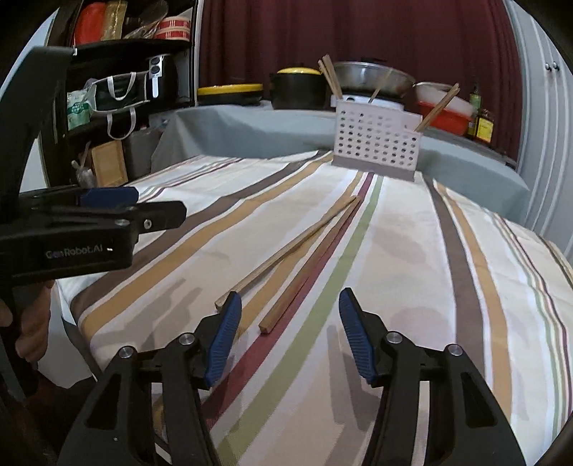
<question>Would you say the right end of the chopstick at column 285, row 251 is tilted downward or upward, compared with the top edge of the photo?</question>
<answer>upward</answer>
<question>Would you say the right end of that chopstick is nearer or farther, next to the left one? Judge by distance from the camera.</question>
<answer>farther</answer>
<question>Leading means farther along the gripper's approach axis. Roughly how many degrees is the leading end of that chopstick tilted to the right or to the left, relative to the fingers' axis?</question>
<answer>to the right by 39 degrees</answer>
